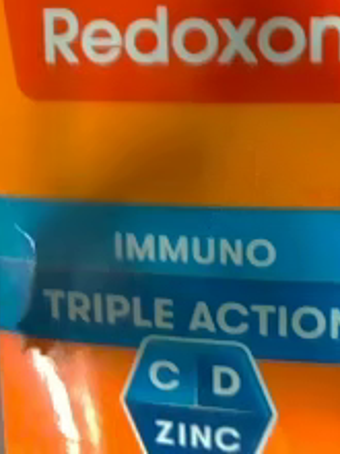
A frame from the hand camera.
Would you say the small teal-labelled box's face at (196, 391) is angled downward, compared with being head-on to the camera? Yes.
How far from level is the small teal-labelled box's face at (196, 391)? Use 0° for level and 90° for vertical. 1 deg.
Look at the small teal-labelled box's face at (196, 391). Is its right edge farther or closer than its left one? Closer.
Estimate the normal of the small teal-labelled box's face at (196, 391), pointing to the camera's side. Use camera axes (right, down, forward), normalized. (-0.19, 0.30, -0.93)
